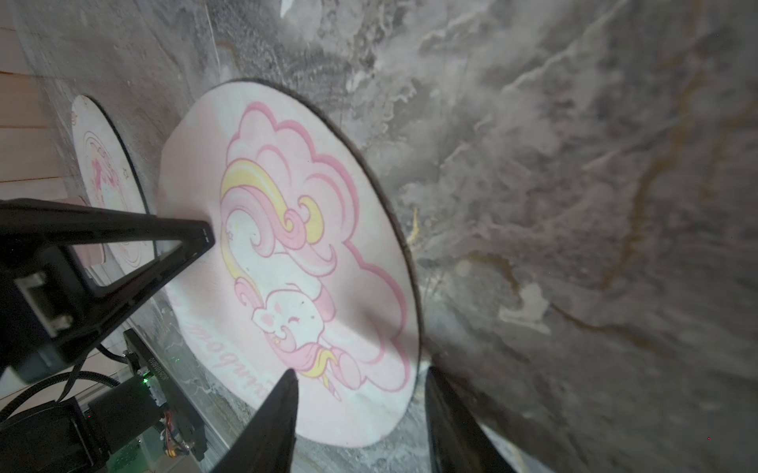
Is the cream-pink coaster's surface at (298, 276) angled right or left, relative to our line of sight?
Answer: Left
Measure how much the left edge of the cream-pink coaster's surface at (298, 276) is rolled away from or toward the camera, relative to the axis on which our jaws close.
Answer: Away by 33 deg
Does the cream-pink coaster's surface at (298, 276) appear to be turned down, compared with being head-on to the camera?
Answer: Yes
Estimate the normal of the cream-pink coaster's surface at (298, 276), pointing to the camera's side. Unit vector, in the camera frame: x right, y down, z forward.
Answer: [-0.51, 0.29, -0.81]
